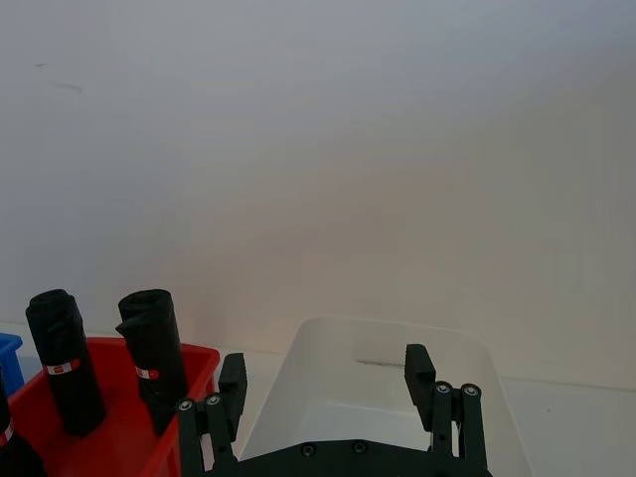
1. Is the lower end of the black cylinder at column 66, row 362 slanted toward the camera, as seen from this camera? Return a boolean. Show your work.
Ends: lower column 89, row 433; upper column 44, row 292
Axis, upper to lower (right, down, forward): [0.01, 0.92, 0.38]
Result: false
